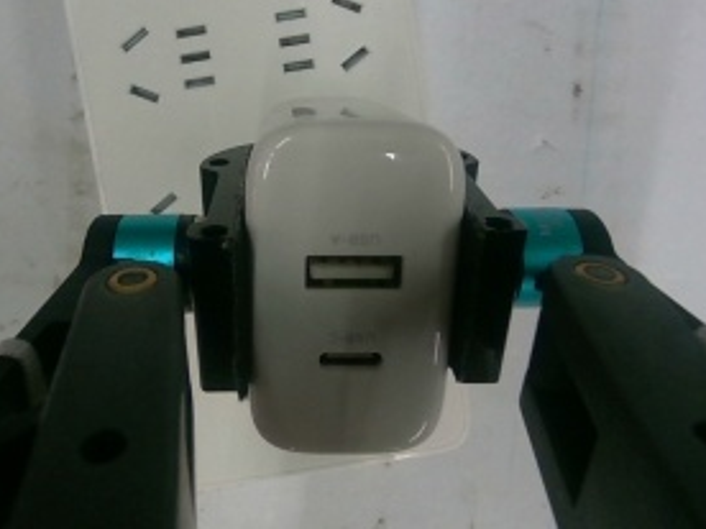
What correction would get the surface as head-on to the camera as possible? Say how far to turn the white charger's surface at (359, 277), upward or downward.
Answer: Turn it 19 deg up.
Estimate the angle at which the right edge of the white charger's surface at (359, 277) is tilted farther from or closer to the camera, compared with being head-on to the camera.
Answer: 7 deg farther.
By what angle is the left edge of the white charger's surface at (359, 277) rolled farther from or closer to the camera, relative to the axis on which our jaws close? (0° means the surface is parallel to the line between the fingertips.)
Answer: 1 deg farther.
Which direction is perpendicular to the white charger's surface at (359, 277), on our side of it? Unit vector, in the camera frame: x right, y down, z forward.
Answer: [0.10, 0.31, -0.95]
